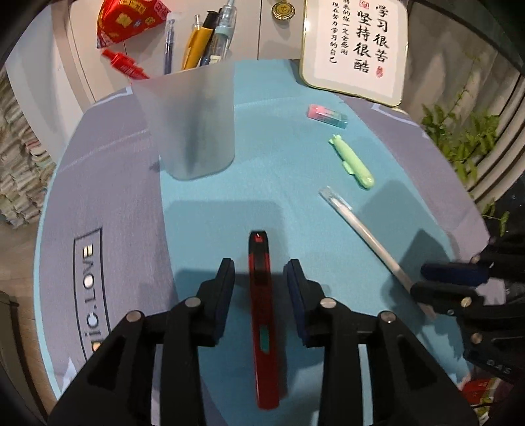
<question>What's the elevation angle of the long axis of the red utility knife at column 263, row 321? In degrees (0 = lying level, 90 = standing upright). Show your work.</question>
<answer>Ends: lower column 270, row 410; upper column 257, row 230
Axis, upper to lower (right, down, forward): (0.06, 0.86, -0.50)
Up: (0.06, -0.48, -0.88)
Result: 2°</answer>
